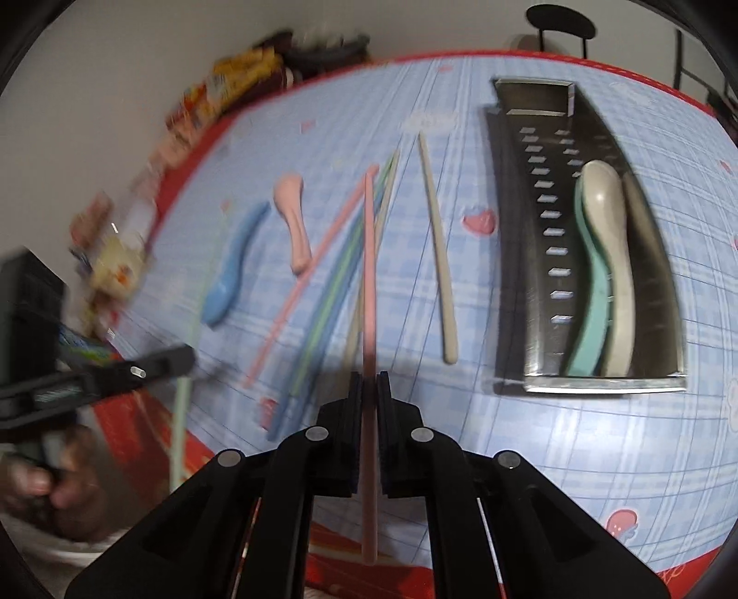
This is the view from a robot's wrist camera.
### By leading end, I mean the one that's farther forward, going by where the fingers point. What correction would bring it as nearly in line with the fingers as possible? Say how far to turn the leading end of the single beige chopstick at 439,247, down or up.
Turn it down by 51 degrees

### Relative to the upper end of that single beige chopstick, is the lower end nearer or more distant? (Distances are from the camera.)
Nearer

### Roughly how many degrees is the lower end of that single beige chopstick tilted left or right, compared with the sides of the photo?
Right by 8 degrees

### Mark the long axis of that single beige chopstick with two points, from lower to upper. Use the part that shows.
451,364 and 419,132

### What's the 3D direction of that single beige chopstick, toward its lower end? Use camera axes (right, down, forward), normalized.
x=-0.02, y=0.90, z=-0.44

